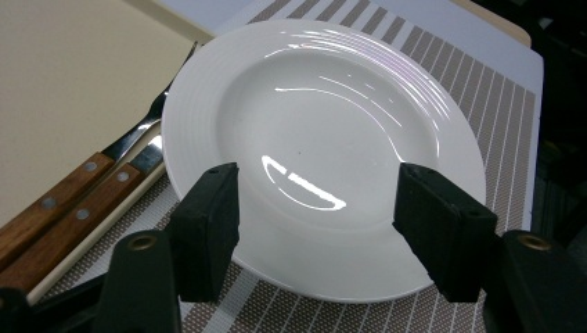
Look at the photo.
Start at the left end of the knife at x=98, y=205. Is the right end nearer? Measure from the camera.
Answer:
No.
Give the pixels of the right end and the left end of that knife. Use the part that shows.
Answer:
x=167, y=142 and x=6, y=288
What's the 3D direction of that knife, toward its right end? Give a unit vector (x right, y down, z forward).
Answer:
x=0.45, y=-0.68, z=0.59
